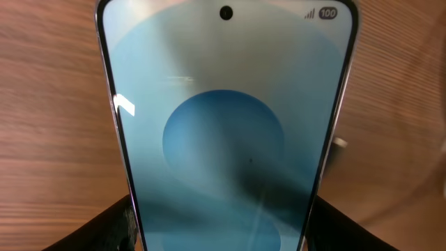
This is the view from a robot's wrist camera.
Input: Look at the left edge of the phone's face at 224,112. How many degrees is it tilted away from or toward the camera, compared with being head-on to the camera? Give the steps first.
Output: Normal (right, down, forward): (0.02, 0.38, -0.93)
Result: 1 degree toward
